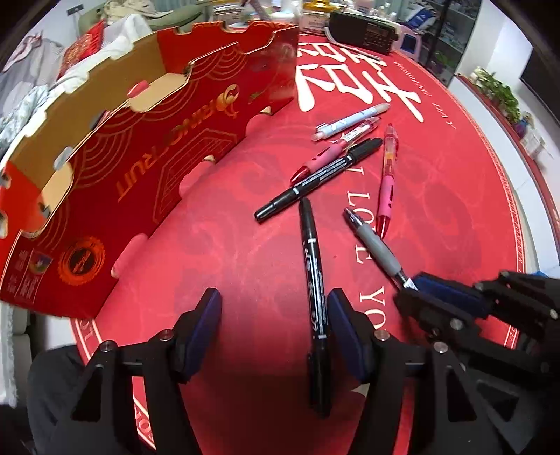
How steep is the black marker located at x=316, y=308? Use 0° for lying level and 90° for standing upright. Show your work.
Ends: lower x=320, y=417; upper x=305, y=197
Axis, upper to lower (right, down, forward): x=0.05, y=0.92, z=-0.40
Up: x=0.04, y=-0.42, z=-0.91
Result: 1°

